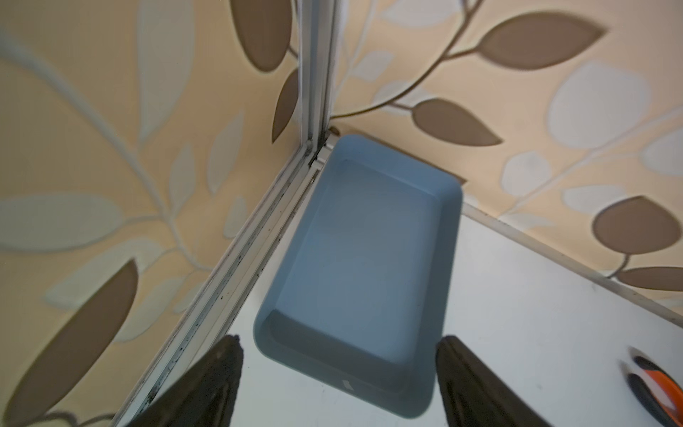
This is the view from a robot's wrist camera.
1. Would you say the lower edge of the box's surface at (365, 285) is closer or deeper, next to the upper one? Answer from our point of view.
closer
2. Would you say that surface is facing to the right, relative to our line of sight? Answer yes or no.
yes
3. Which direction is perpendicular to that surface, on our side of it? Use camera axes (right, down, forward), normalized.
(0.15, -0.40, -0.90)
